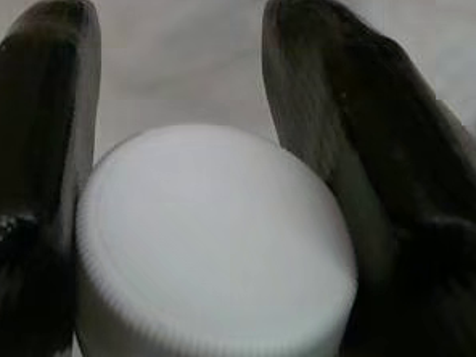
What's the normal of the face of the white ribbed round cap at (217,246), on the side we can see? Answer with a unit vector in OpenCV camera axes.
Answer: (0.12, -0.59, -0.80)
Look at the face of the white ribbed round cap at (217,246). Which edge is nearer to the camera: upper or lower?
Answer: the lower edge
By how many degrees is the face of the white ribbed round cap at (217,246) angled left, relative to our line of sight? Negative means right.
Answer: -7
